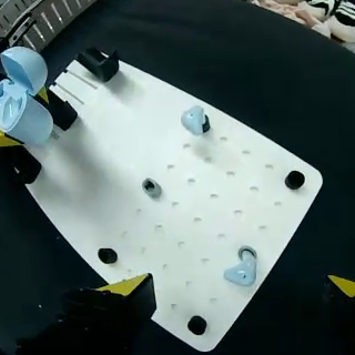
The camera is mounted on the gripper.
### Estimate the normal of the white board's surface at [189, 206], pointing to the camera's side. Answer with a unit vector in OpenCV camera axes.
x=-0.23, y=-0.28, z=-0.93

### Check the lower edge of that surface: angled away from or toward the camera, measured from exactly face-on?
toward

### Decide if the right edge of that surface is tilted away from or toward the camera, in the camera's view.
toward

